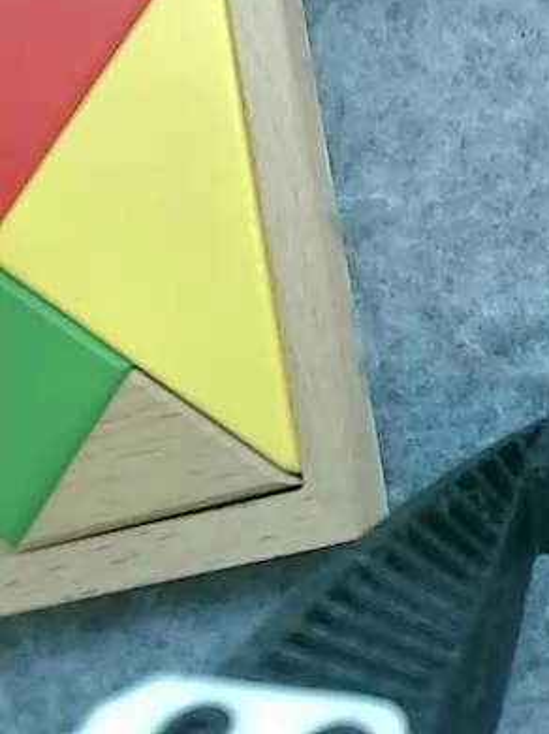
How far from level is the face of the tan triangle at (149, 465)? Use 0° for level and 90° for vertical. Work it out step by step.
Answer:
Normal (right, down, forward): [-0.46, -0.02, -0.89]
Up: [-0.48, -0.05, -0.88]
Result: 2 deg
